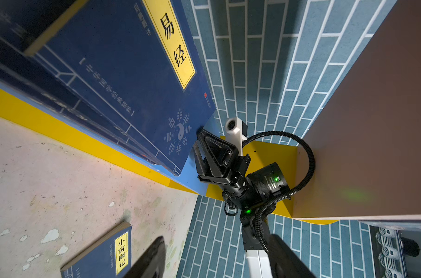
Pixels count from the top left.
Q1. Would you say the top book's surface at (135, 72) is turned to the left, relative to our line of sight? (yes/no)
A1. No.

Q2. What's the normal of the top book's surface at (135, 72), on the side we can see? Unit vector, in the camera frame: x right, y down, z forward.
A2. (0.89, 0.23, -0.39)

